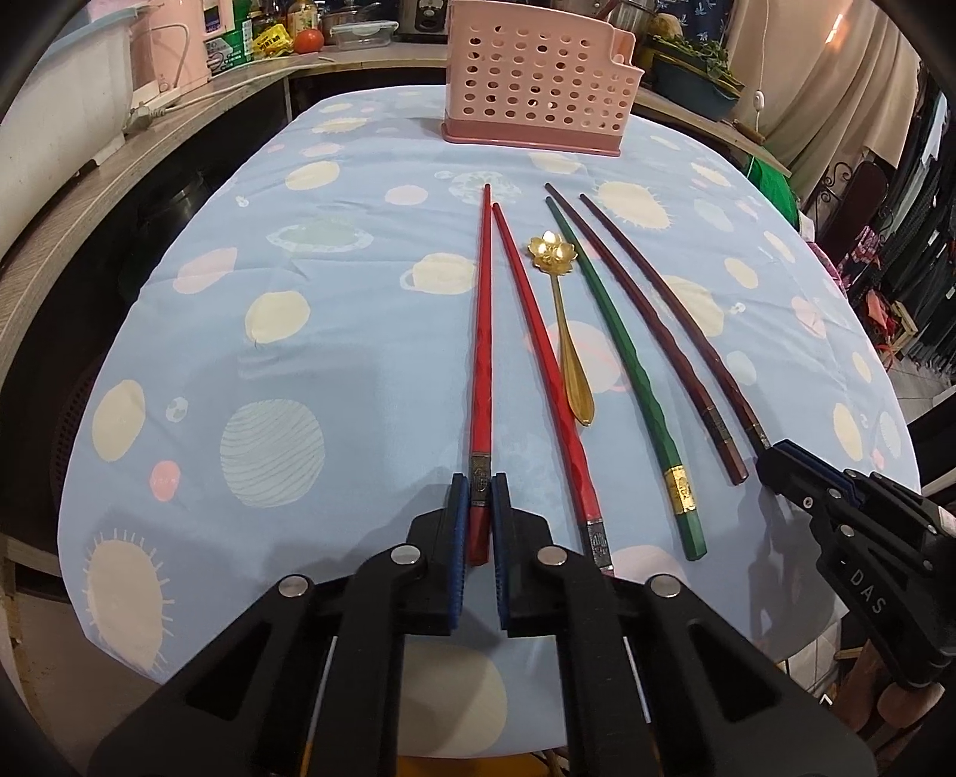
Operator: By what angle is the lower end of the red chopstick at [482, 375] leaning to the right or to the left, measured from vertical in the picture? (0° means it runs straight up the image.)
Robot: To the left by 1 degree
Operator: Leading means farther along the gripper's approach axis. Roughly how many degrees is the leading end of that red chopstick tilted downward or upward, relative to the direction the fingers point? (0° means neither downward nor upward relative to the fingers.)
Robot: Upward by 43 degrees
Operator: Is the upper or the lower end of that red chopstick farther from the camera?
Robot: The upper end
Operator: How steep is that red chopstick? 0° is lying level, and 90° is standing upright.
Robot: 1 degree
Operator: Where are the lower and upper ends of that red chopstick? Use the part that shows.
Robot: [478, 565] and [486, 184]
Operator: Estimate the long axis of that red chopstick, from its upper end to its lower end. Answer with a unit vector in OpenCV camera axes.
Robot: x=-0.02, y=0.85, z=-0.52
